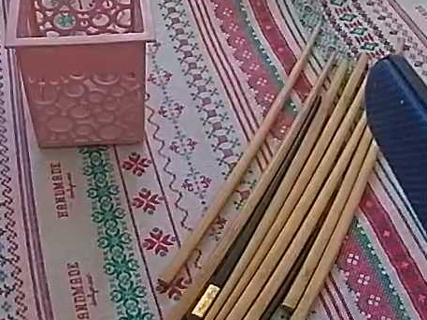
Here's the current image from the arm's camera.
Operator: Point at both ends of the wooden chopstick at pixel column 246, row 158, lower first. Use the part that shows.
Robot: column 163, row 285 and column 321, row 24
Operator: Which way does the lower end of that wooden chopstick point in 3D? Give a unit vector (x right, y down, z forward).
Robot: [-0.46, 0.73, -0.51]
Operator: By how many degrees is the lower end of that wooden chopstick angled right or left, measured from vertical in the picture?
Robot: Left by 31°
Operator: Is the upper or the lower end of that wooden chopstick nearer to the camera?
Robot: Lower
